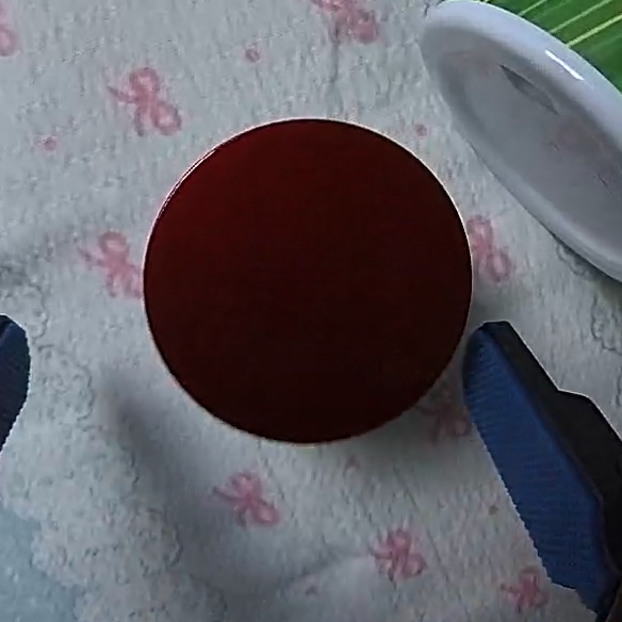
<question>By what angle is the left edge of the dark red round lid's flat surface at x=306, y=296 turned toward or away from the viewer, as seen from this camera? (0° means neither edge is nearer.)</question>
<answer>4 degrees toward</answer>
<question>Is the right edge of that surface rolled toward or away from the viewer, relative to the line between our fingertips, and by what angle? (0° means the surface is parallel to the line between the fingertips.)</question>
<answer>2 degrees toward</answer>
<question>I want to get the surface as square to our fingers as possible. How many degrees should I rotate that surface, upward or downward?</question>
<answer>turn it 18 degrees down</answer>
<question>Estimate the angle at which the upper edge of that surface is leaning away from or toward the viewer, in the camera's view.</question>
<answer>10 degrees toward</answer>
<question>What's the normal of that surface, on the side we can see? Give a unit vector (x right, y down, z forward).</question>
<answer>(0.08, 0.19, -0.98)</answer>
